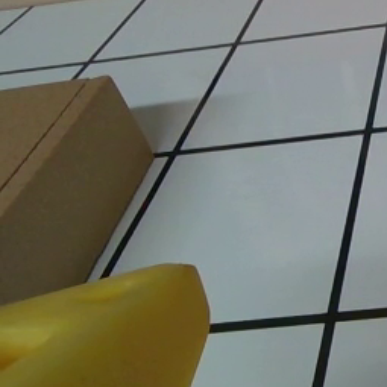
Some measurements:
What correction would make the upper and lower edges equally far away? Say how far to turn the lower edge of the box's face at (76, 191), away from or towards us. turn it 9 degrees away from us
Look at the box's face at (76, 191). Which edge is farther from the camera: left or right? right
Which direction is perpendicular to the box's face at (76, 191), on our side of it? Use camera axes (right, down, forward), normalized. [0.88, -0.10, -0.47]
